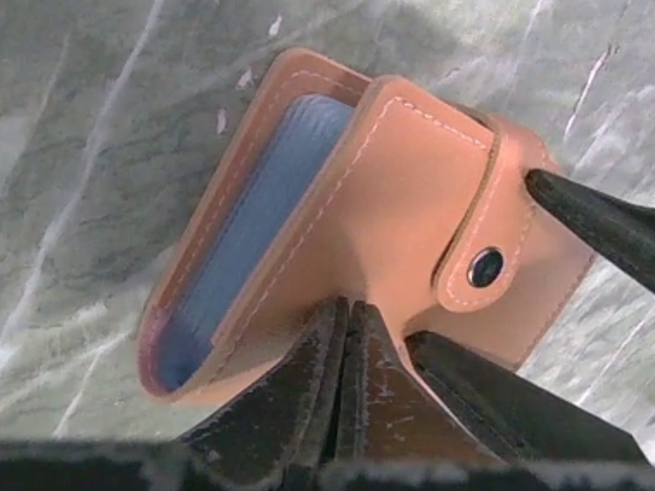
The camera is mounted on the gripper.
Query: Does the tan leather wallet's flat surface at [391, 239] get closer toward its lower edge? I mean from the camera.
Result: no
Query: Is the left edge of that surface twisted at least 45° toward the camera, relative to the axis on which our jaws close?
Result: no
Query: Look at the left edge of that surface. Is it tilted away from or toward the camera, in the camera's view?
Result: toward the camera
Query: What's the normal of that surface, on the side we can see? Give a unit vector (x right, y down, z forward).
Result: x=0.48, y=0.57, z=-0.67
